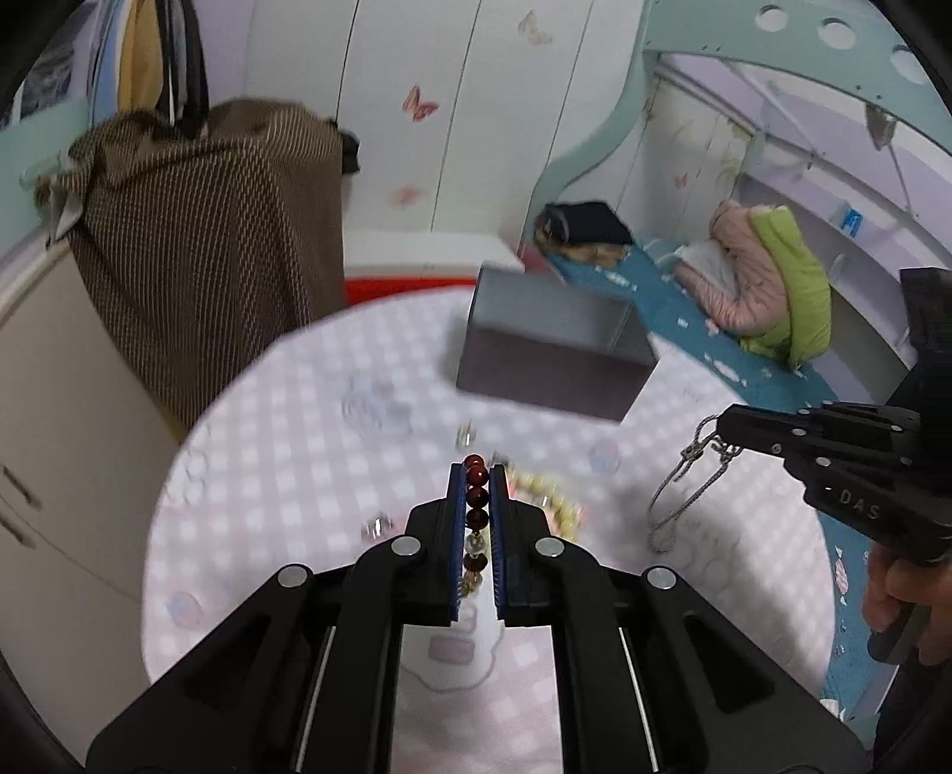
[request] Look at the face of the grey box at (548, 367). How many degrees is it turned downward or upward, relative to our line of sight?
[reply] Down by 39°
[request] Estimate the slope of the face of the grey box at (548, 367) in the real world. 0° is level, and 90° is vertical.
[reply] 89°
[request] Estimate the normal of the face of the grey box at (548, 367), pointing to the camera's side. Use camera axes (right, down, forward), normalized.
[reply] (-0.11, 0.67, -0.73)
